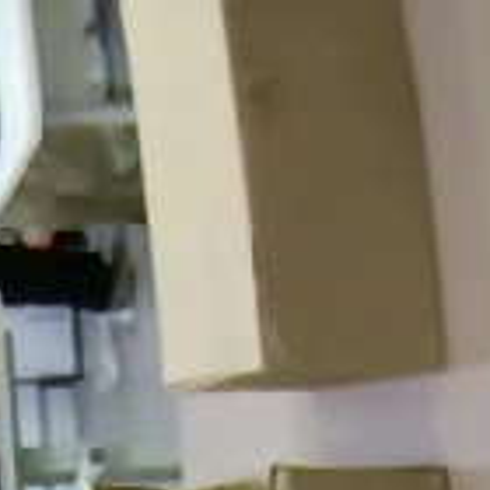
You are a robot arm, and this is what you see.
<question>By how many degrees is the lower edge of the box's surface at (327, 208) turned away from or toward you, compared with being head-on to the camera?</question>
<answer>11 degrees toward me</answer>
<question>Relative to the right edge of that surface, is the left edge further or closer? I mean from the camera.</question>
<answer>closer</answer>
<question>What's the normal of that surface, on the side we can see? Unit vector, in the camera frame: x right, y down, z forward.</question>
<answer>x=0.29, y=-0.16, z=-0.94</answer>
